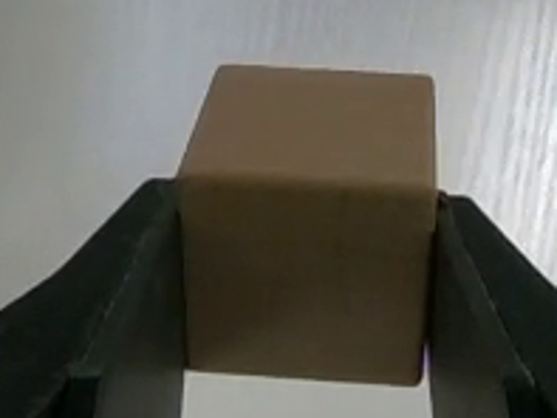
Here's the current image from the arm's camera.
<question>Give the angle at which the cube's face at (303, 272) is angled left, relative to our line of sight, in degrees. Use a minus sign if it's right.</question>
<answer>7</answer>
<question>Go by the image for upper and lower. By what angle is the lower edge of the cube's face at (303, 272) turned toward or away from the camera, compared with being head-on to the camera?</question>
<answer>35° away from the camera</answer>
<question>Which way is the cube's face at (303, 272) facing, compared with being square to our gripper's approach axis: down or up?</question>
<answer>Up</answer>
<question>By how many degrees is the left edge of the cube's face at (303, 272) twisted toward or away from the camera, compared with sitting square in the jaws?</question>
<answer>6° away from the camera</answer>
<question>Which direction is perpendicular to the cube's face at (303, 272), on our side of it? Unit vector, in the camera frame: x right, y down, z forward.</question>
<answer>(-0.12, 0.52, -0.85)</answer>
